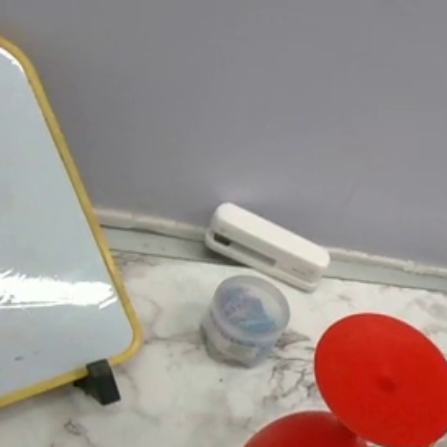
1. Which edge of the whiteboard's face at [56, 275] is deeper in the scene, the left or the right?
The right edge
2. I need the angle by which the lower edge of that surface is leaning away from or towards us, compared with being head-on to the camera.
3 deg towards us
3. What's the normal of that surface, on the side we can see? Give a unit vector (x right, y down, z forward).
x=0.53, y=-0.10, z=-0.84
